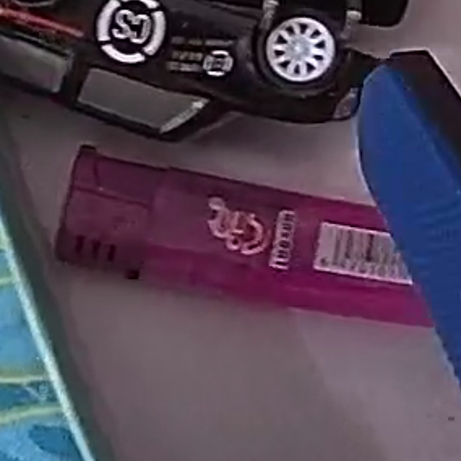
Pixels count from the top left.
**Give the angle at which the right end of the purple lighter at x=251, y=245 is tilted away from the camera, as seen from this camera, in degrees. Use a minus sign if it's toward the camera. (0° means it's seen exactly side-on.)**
7

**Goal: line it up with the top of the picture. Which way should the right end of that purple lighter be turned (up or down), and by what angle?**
Turn it up by 13 deg

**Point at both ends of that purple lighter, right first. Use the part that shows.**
x=442, y=282 and x=63, y=198

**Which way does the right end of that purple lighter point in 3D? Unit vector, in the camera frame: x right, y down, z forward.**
(0.97, 0.25, 0.09)

